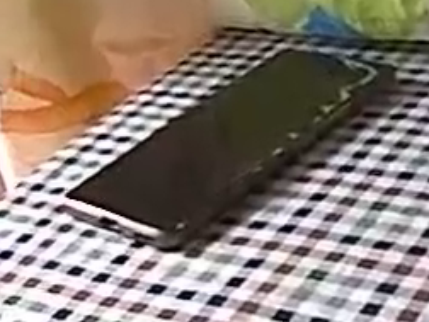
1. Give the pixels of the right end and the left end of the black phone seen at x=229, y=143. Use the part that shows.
x=376, y=51 and x=86, y=238
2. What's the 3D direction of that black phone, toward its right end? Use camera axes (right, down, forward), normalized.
(0.72, -0.46, 0.52)
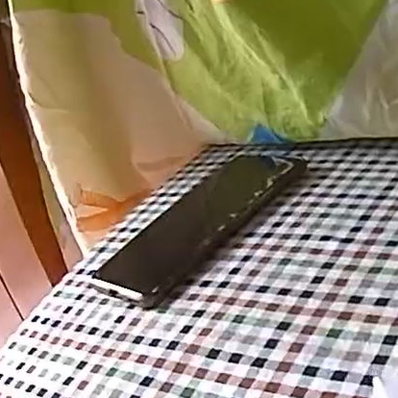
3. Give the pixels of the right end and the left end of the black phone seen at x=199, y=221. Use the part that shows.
x=296, y=146 and x=109, y=303
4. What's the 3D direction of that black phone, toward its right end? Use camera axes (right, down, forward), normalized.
(0.71, -0.50, 0.49)
